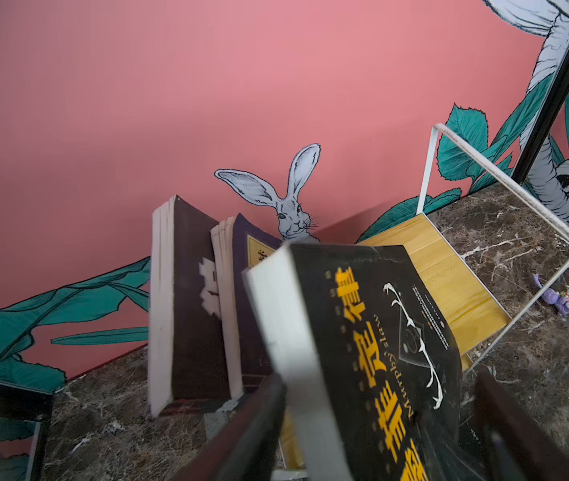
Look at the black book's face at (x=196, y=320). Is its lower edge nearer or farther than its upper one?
Nearer
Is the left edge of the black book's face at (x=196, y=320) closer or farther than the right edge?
Closer
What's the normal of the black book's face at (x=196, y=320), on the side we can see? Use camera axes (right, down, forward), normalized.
(0.74, -0.58, -0.34)
